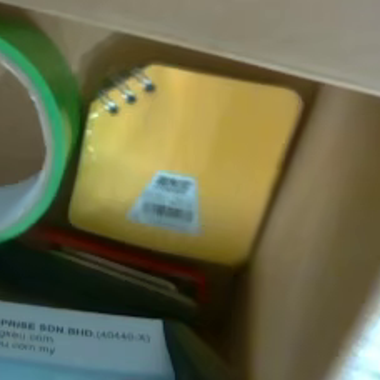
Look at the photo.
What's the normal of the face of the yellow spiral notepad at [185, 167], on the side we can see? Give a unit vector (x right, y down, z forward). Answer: (0.07, 0.41, -0.91)
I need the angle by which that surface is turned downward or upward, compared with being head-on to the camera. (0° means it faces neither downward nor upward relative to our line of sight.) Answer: 22° downward
